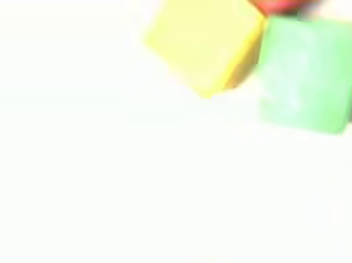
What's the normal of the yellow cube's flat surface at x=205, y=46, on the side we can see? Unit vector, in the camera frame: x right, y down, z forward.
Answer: x=-0.34, y=0.04, z=-0.94
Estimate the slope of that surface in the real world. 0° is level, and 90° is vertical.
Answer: 7°
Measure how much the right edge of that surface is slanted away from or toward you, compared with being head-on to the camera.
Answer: toward by 17°
